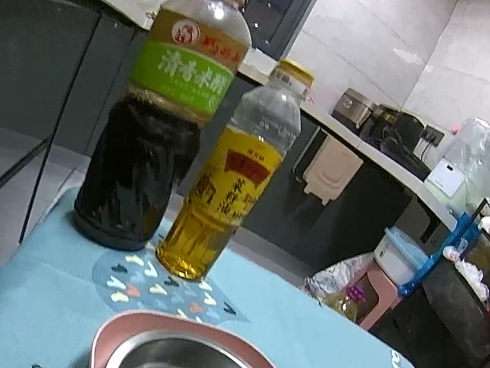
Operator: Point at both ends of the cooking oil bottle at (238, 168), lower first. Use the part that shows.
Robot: (174, 274) and (297, 64)
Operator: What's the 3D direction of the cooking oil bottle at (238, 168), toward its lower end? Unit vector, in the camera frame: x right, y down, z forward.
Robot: [-0.52, 0.84, 0.17]
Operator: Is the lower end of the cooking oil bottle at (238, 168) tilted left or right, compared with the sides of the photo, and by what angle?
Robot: 30° left
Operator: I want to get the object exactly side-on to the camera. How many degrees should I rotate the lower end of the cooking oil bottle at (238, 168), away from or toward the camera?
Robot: turn it 10° toward the camera
